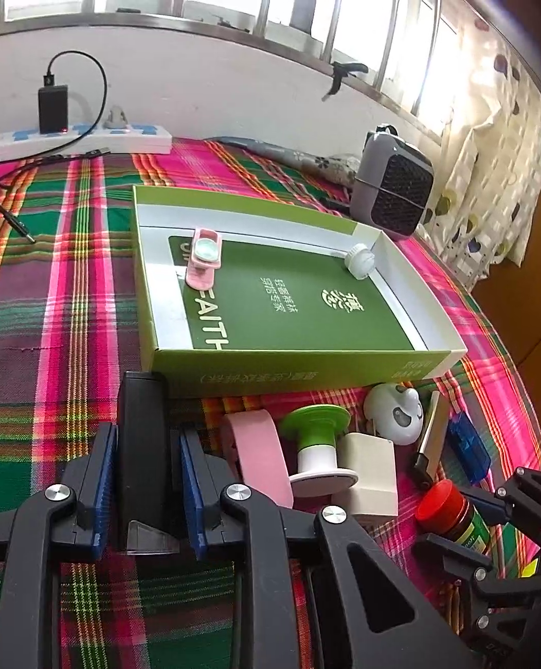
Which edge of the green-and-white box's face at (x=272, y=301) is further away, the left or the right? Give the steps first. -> Normal (right, down, forward): x=0.39, y=-0.63, z=-0.67
Result: right
